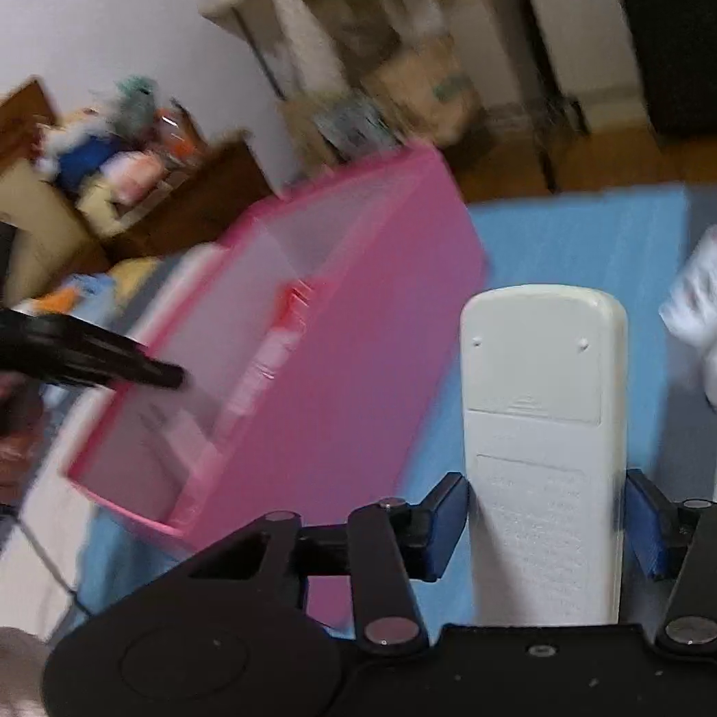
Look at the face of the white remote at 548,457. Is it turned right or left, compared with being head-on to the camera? Left
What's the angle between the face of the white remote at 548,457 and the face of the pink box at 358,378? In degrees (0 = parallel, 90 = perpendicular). 89°
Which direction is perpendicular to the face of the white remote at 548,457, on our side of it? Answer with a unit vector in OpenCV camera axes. x=-0.65, y=0.00, z=-0.76
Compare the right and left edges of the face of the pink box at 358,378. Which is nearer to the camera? Left
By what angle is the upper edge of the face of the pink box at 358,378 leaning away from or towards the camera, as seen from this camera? 4° away
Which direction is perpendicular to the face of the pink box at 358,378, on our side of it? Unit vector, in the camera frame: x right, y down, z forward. x=0.74, y=-0.07, z=-0.67
